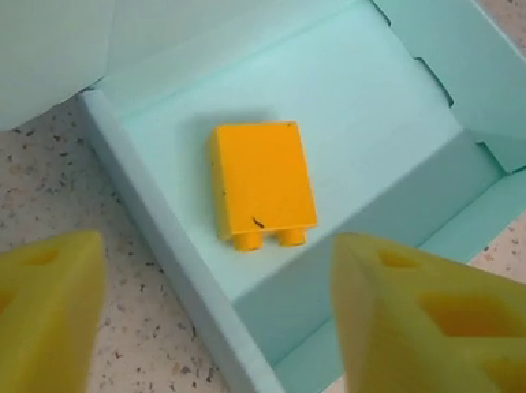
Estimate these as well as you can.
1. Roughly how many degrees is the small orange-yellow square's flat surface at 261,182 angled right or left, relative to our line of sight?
right by 18 degrees
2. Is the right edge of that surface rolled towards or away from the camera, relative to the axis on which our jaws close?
away
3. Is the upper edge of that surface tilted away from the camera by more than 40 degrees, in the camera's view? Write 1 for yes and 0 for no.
0
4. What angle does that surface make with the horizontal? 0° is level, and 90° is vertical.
1 degree
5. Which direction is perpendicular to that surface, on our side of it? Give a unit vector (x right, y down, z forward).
[0.30, -0.22, -0.93]
